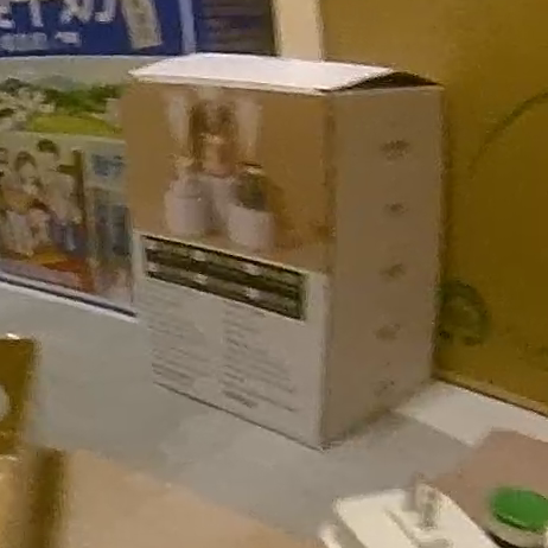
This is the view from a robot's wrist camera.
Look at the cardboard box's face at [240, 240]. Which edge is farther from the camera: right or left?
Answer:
The left edge.
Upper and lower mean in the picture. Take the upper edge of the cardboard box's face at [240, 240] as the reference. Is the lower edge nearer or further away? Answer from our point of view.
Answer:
Further away.
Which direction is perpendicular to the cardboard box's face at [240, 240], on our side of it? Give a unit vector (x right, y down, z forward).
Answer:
[-0.56, 0.22, -0.80]
